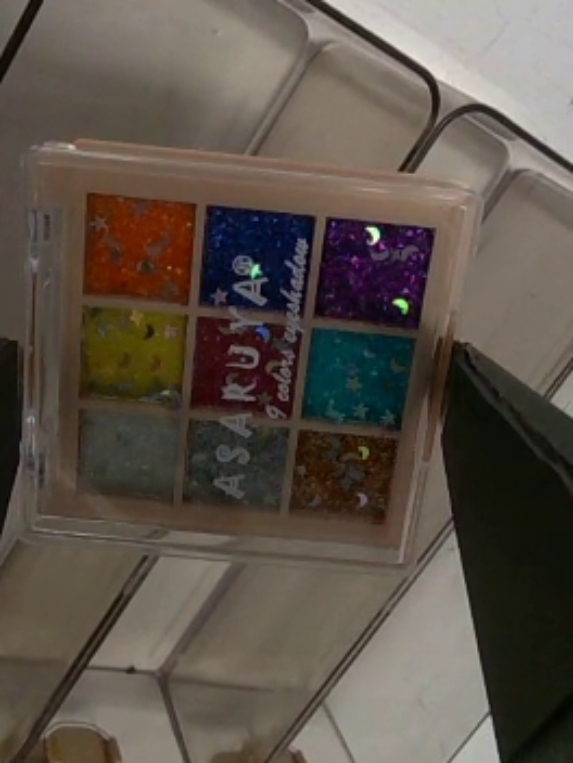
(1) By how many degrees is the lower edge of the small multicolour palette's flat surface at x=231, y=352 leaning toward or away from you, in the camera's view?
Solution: Away by 21°.
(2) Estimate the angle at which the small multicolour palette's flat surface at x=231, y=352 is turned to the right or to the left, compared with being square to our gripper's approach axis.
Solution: Right by 3°.
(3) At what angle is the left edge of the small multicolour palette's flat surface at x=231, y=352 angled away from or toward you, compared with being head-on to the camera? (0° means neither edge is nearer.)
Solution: 0°.
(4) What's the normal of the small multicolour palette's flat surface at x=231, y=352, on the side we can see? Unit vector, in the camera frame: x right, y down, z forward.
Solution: (0.06, 0.39, -0.92)
